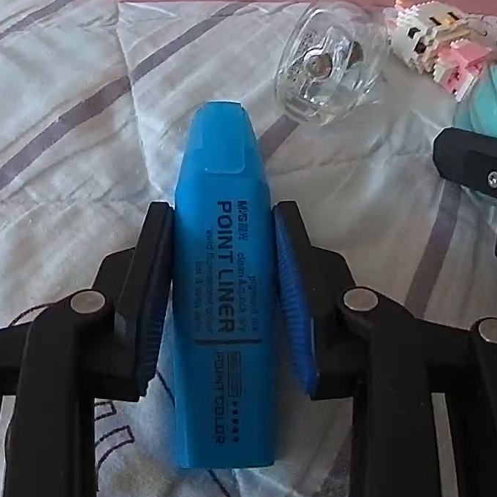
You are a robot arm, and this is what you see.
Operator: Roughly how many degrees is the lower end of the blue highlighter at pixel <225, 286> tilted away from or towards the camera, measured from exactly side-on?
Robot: 15 deg towards
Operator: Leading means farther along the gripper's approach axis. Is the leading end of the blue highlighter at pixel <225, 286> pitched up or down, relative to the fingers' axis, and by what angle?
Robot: 39 deg up
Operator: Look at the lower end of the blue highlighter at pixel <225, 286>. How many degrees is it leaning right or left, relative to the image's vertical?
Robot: 1 deg right
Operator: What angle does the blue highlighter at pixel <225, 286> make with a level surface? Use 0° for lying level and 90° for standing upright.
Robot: 12 deg
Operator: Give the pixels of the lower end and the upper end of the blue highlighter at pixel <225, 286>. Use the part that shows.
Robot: <228, 468> and <222, 101>
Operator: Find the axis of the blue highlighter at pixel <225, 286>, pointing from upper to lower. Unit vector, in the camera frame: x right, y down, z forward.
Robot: [0.04, 0.95, -0.29]
